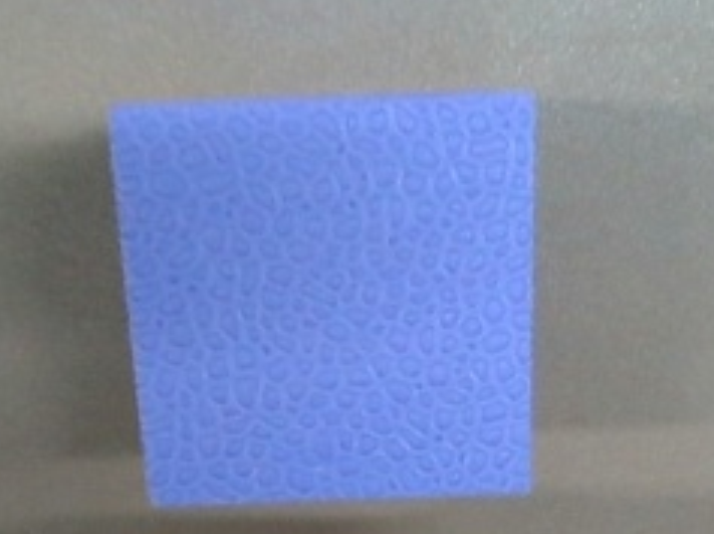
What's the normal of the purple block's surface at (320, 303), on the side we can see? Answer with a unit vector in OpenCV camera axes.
x=-0.02, y=0.17, z=-0.99

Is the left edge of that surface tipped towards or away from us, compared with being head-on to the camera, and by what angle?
3° away from us

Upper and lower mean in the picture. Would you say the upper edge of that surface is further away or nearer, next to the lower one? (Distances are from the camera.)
nearer

